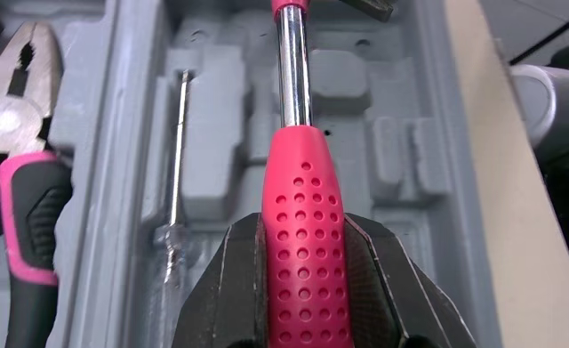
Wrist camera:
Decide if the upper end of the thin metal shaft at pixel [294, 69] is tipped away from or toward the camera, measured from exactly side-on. away
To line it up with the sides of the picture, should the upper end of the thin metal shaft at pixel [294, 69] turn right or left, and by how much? turn it 3 degrees right
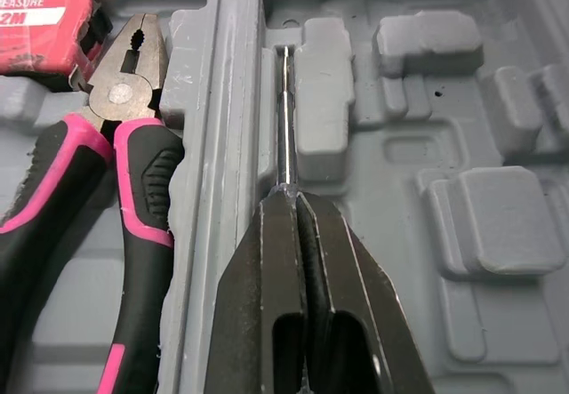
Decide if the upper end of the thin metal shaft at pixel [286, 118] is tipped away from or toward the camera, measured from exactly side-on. away
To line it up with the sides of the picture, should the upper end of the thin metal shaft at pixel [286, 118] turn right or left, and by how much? 0 degrees
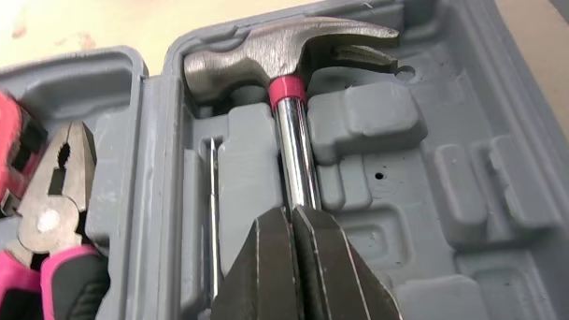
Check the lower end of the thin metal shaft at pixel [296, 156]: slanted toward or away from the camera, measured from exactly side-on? toward
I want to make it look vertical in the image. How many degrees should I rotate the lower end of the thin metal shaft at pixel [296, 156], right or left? turn it 11 degrees left
